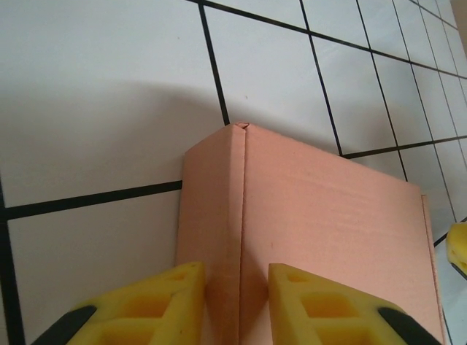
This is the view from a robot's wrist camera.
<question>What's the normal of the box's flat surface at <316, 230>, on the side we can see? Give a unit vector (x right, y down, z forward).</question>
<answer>x=0.60, y=-0.21, z=-0.77</answer>
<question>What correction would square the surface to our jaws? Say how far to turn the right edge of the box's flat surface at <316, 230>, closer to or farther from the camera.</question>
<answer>Turn it closer to the camera by 37°.</answer>
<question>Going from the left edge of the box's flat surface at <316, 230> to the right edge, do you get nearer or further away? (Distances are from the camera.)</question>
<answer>Further away.</answer>
